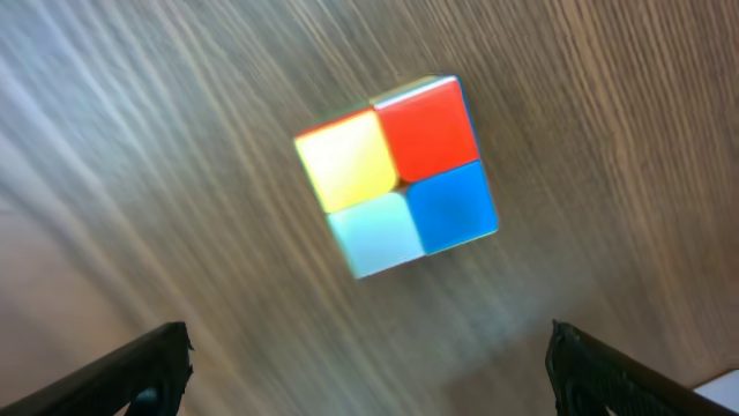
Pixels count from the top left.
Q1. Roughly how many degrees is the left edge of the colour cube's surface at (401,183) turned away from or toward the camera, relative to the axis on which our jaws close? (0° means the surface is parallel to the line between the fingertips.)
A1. toward by 1 deg

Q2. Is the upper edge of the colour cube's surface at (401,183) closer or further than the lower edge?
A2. closer

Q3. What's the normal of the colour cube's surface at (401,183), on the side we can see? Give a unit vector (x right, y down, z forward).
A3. [0.02, 0.31, -0.95]

